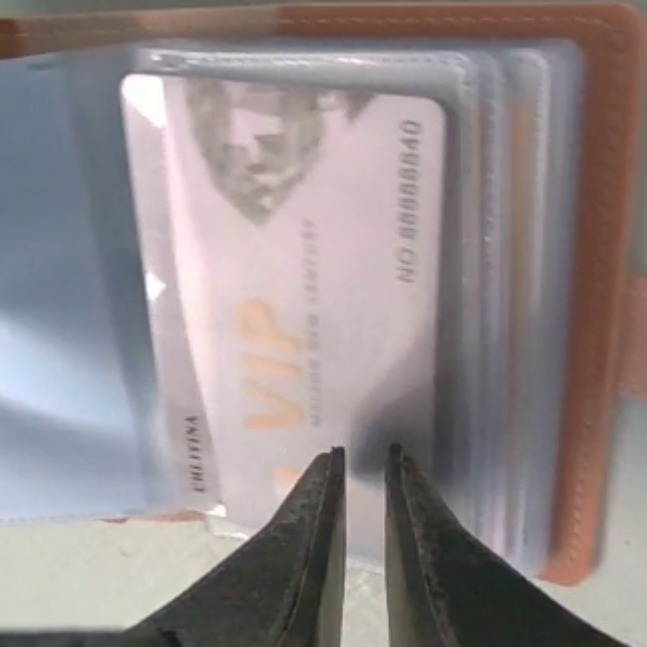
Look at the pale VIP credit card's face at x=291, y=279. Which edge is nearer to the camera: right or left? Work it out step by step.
Normal (right, down, forward): x=-0.35, y=0.44, z=-0.83
Result: Right
